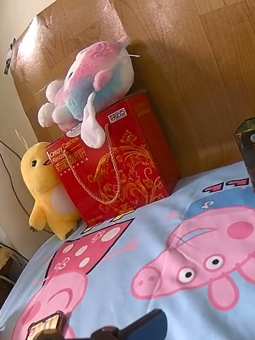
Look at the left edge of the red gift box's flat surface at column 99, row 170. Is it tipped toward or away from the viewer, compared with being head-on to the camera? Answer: Away
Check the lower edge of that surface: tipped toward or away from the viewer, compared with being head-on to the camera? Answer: Away
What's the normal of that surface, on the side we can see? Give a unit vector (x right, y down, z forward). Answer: (-0.34, 0.35, -0.87)
